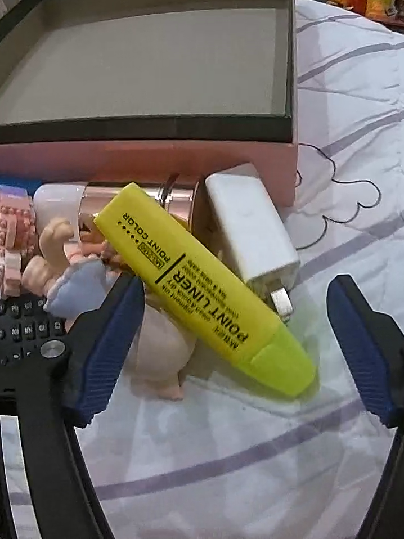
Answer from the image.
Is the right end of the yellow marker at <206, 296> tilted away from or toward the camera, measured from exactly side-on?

away

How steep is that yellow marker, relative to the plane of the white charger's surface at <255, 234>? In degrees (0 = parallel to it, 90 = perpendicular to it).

19 deg

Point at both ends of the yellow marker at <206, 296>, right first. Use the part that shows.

<307, 386> and <112, 199>

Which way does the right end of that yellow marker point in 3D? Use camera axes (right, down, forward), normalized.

(0.70, 0.70, 0.10)

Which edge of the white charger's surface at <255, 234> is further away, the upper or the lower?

upper

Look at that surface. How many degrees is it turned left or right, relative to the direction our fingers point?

2 deg right

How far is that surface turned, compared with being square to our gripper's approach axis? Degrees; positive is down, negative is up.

-44

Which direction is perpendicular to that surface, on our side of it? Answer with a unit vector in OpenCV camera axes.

(-0.05, -0.29, -0.95)

